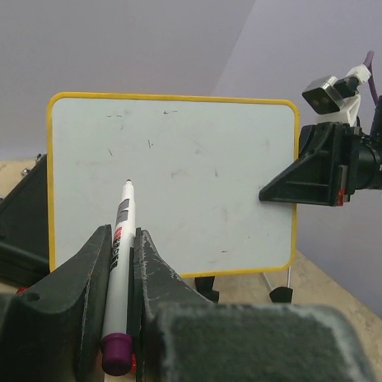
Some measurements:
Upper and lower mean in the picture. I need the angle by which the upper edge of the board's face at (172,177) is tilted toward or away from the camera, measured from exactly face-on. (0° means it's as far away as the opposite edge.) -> 2 deg toward the camera
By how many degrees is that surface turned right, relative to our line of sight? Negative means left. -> 16
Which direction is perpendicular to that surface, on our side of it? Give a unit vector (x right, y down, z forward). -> (0.32, 0.07, -0.94)
